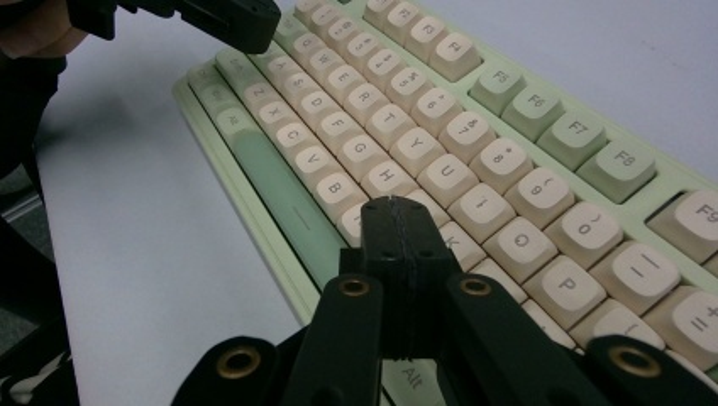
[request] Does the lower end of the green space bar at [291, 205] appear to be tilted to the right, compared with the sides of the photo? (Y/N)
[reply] Y
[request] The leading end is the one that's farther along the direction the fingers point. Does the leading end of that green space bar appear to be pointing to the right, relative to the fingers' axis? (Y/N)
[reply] N
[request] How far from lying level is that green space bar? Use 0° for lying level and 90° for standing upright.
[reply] 0 deg
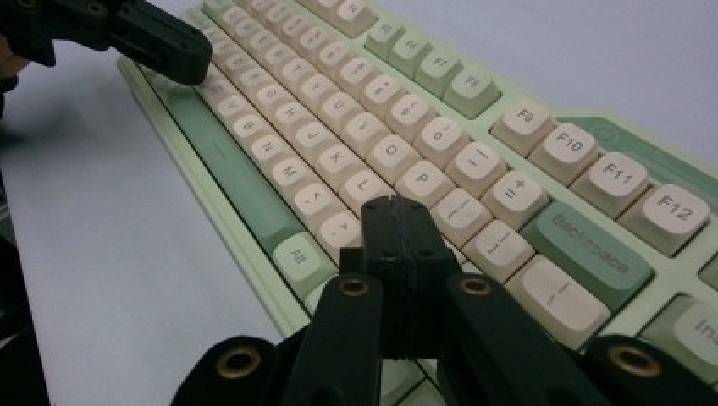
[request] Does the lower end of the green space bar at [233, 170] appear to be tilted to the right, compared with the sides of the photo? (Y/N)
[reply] Y
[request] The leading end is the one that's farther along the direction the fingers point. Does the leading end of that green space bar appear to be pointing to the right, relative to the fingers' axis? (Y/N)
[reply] N
